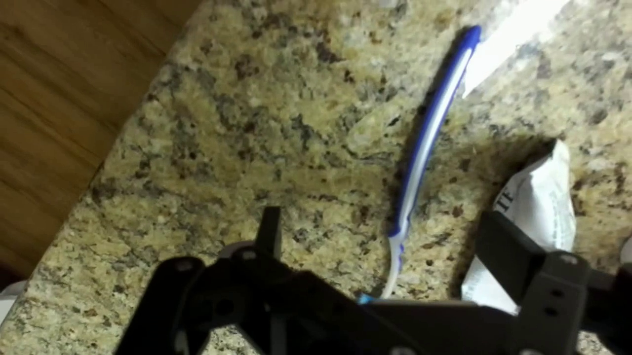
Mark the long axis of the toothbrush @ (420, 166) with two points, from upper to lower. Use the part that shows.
(465, 23) and (379, 296)

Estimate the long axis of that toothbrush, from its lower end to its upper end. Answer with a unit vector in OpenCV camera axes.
x=0.17, y=-0.90, z=-0.40

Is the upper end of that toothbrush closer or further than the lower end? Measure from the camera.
closer

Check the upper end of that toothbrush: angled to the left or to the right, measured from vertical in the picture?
to the right

